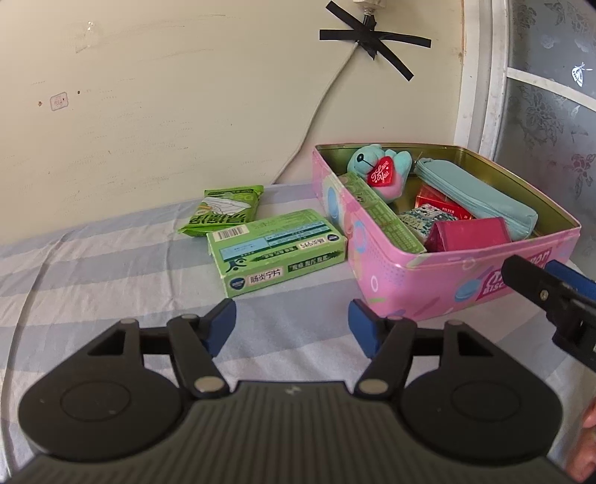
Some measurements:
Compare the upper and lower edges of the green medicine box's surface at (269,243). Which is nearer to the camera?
the lower edge
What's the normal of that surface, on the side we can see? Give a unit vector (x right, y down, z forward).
(-0.02, -0.81, -0.59)
